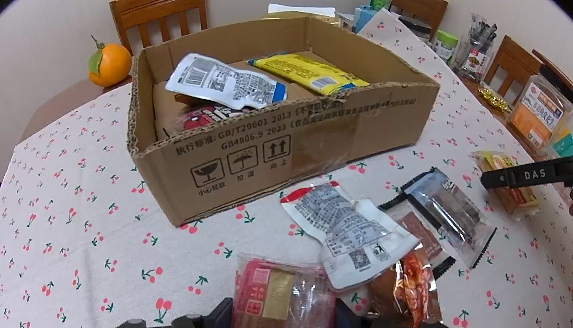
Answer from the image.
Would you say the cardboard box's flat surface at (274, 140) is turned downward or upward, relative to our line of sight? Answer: down
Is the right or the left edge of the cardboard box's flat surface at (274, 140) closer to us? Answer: left
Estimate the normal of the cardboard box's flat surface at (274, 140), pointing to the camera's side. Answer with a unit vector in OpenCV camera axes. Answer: [0.44, 0.64, -0.63]
